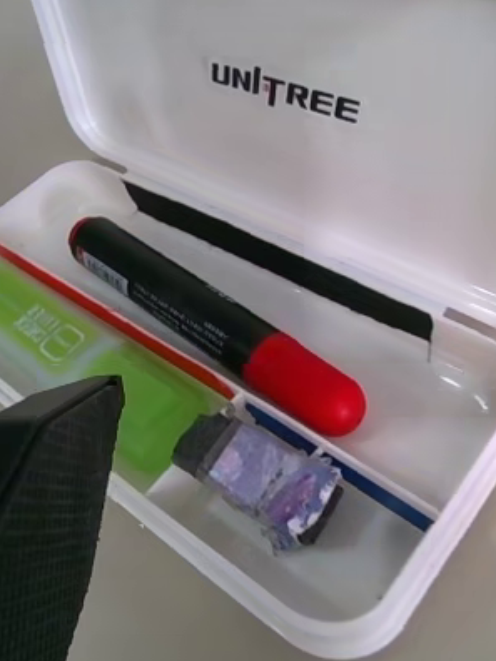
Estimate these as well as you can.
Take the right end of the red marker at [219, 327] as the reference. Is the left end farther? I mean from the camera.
Yes
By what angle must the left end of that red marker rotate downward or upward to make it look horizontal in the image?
Turn it 35° down
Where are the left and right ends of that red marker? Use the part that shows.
[74, 227] and [359, 423]
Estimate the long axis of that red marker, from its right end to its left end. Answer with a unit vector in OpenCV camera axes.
(-0.70, -0.47, 0.54)
